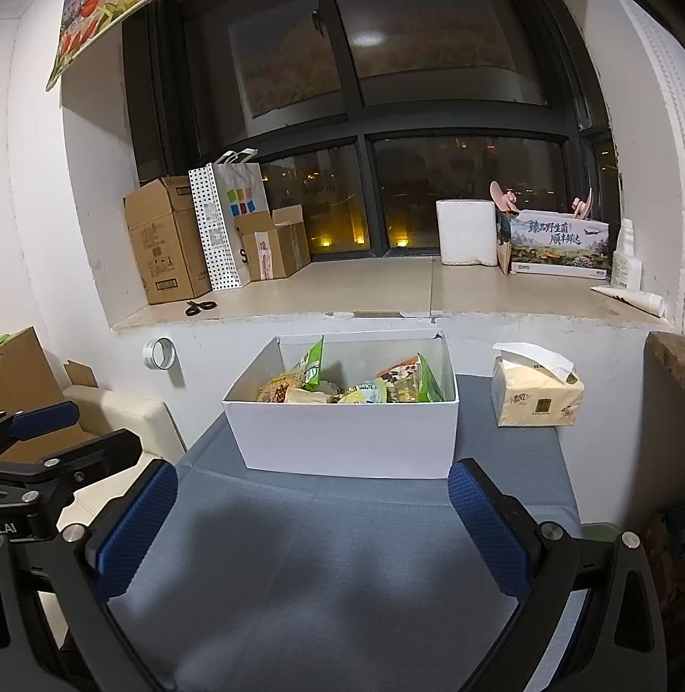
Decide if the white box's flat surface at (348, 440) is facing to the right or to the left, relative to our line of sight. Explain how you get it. Normal (right, down, forward): (-0.17, 0.44, -0.88)
Result: left
